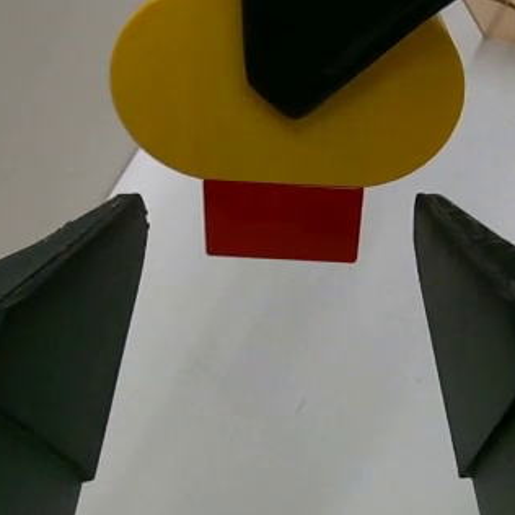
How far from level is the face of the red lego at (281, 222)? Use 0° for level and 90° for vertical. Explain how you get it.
Normal (right, down, forward): [-0.06, 0.56, -0.82]
Up: [-0.52, -0.26, -0.81]
Result: 56°
